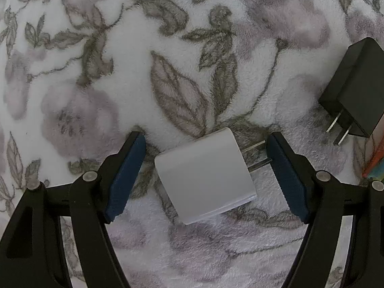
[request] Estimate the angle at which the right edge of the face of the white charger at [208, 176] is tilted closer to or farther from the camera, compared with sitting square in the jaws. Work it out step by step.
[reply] Normal (right, down, forward): [0.03, -0.04, -1.00]
Line between the fingertips: [1.00, 0.01, -0.04]
Result: 4 degrees farther from the camera
